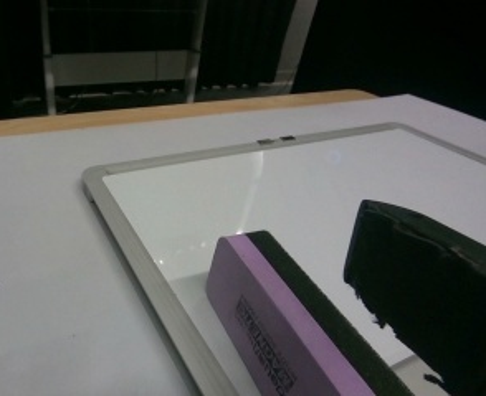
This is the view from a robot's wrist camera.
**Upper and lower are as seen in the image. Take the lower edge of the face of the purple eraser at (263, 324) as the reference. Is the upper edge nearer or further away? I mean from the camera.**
Nearer

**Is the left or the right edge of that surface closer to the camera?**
Right

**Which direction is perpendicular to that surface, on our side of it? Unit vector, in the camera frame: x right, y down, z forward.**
x=-0.84, y=0.08, z=-0.53

